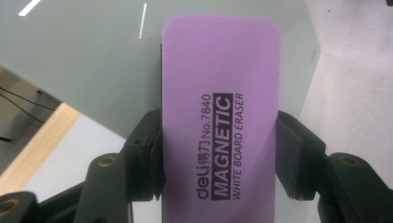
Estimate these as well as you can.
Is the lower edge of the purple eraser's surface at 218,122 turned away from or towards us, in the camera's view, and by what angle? away from us by 3°
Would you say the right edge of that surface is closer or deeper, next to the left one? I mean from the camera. deeper
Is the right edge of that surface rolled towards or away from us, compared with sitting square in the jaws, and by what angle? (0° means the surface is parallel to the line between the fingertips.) away from us by 4°
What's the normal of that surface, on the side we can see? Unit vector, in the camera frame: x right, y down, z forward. [0.07, 0.00, -1.00]
